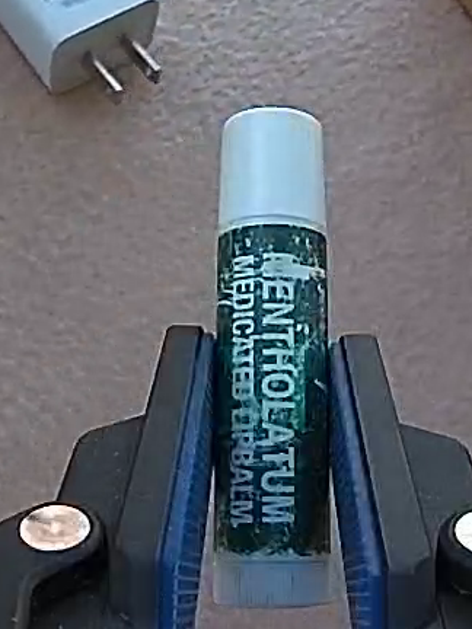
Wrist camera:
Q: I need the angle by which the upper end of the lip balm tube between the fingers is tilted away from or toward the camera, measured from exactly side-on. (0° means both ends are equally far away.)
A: Away from the camera by 15 deg.
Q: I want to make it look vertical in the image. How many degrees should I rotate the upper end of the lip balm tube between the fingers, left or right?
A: Turn it right by 1 deg.
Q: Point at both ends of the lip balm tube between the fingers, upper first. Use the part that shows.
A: (270, 106) and (275, 607)
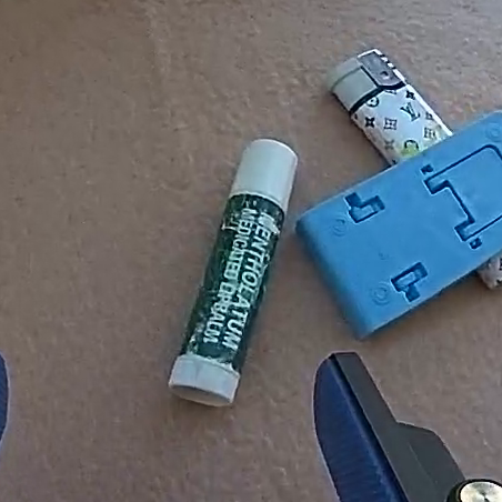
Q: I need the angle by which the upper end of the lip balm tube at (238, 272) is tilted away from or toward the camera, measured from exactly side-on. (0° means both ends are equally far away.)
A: Away from the camera by 25 deg.
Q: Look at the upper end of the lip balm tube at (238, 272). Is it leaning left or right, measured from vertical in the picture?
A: Right.
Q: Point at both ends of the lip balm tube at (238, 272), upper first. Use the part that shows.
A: (276, 140) and (197, 403)
